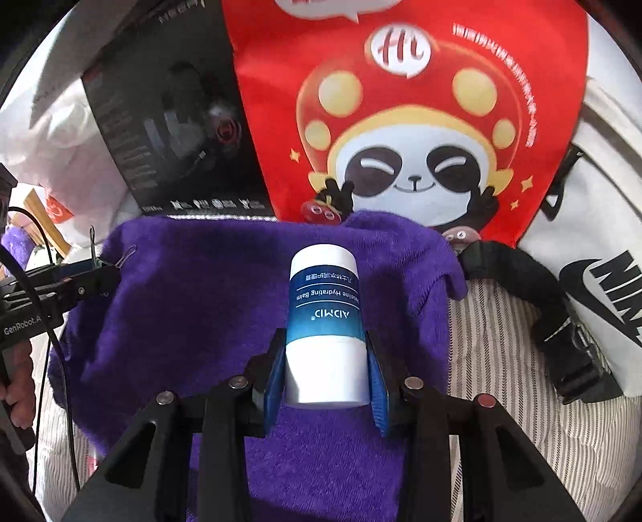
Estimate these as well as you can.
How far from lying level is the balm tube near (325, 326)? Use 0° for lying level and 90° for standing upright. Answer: 3 degrees.
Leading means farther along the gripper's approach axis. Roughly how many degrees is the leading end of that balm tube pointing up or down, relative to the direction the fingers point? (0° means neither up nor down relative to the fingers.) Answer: 42 degrees up.
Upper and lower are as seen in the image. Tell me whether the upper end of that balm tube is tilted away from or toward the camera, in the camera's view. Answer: Away from the camera.
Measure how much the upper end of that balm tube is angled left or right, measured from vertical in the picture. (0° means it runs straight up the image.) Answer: 0 degrees.
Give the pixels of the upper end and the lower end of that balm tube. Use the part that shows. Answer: (325, 244) and (326, 409)
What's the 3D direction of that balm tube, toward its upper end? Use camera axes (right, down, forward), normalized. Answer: [0.01, -0.80, 0.59]
